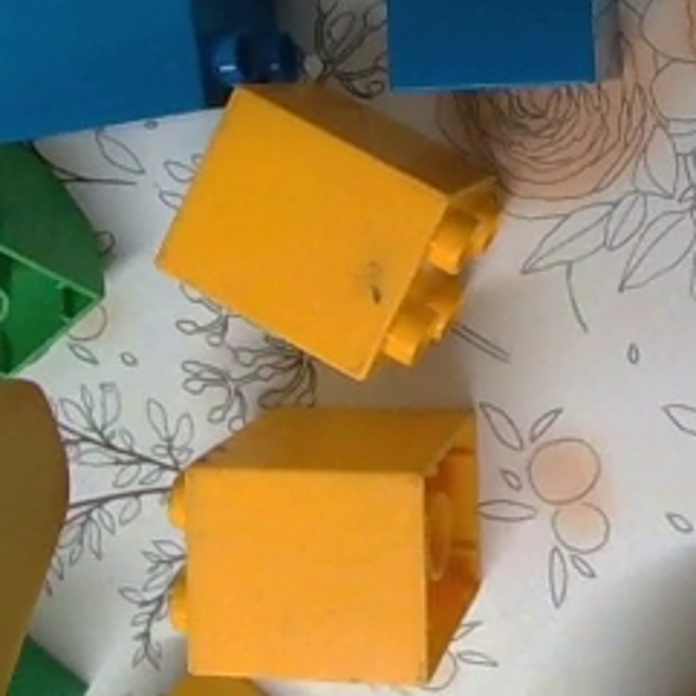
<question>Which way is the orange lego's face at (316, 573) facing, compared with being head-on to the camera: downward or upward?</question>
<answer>down</answer>
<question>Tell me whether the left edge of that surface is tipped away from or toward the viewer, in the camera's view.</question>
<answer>away</answer>
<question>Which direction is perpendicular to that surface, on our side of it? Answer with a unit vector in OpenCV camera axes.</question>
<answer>(-0.35, 0.26, -0.90)</answer>
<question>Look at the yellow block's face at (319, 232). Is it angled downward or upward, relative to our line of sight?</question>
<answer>down</answer>
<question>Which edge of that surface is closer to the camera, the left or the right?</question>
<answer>right</answer>
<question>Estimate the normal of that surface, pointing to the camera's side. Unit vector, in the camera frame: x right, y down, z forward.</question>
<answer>(-0.34, 0.23, -0.91)</answer>
